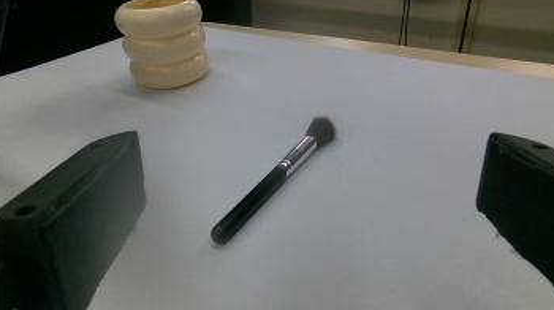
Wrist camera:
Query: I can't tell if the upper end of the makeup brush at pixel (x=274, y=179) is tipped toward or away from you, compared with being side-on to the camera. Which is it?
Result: away
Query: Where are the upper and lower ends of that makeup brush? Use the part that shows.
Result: (x=331, y=121) and (x=214, y=240)
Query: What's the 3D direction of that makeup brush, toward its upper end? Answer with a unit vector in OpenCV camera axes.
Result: x=0.57, y=-0.53, z=0.63
